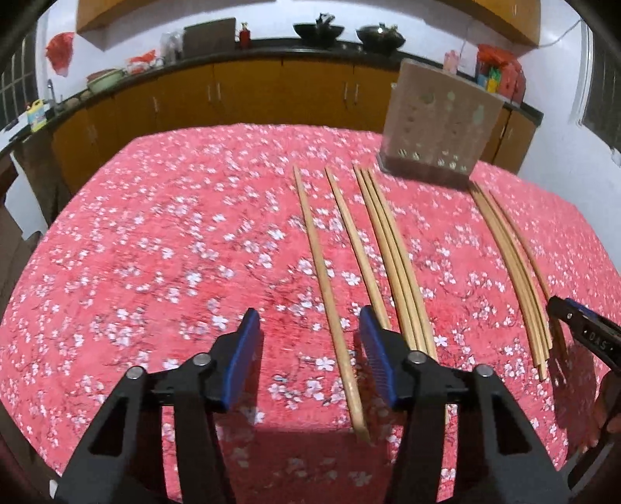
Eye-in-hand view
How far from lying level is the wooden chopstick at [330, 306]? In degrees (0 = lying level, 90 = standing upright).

1°.

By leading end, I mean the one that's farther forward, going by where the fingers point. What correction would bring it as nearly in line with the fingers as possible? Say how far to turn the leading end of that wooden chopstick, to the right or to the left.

Turn it to the right by 11°.

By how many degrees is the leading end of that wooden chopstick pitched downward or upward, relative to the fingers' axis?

Upward by 33°.

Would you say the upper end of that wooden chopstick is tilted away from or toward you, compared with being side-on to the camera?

Away from me.

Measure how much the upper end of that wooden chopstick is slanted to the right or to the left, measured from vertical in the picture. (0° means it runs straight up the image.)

To the left by 14°.

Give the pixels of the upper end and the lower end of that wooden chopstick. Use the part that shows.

[295, 167] and [363, 443]

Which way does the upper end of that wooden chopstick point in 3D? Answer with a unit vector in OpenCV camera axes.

[-0.17, -0.74, 0.65]

